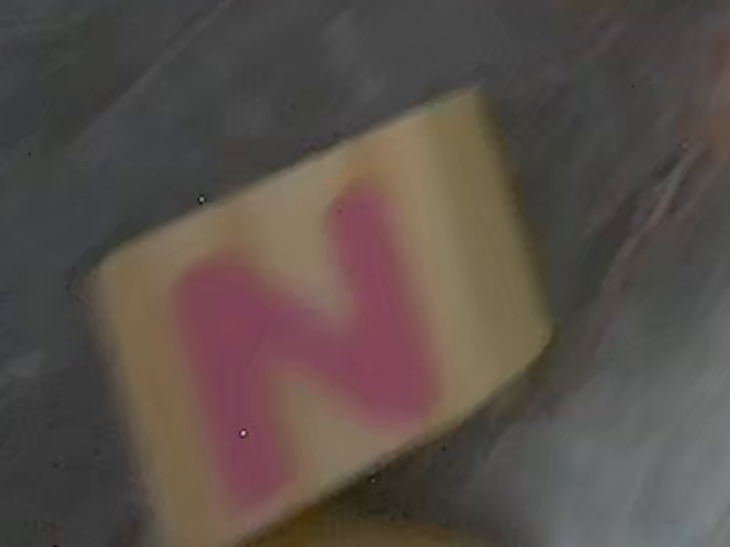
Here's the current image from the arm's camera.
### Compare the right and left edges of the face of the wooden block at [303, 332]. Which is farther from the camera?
The left edge.

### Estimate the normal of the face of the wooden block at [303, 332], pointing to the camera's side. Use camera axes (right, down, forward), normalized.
x=-0.43, y=0.24, z=-0.87

